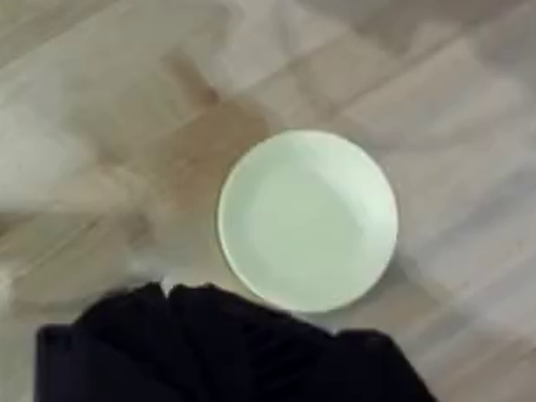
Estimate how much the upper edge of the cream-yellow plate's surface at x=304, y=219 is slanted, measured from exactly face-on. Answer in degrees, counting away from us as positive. 6
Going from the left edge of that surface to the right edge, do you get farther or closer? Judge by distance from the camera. Farther
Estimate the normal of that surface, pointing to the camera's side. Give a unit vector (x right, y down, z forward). x=0.37, y=-0.12, z=-0.92
